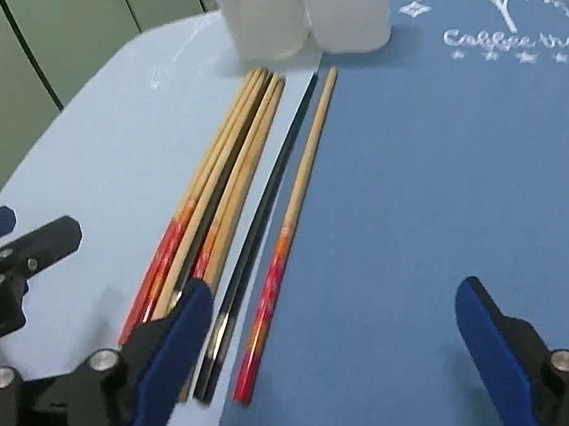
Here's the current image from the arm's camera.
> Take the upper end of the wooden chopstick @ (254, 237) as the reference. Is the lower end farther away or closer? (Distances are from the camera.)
closer
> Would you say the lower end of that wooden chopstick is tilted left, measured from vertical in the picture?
yes
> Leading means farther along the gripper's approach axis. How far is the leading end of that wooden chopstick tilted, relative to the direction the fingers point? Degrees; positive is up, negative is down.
33
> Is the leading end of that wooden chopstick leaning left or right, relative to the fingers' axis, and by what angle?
12° right
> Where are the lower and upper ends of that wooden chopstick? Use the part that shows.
(200, 402) and (317, 73)
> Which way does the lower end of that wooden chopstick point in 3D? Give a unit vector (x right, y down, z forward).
(-0.25, 0.78, -0.58)
